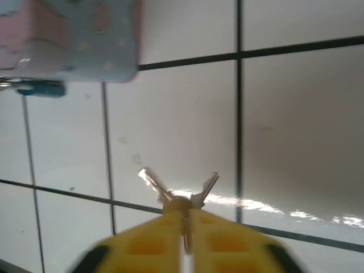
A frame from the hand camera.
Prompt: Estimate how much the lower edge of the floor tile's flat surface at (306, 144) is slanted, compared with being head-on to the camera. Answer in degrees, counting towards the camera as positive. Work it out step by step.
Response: Normal (right, down, forward): x=-0.42, y=0.11, z=-0.90
Result: -8

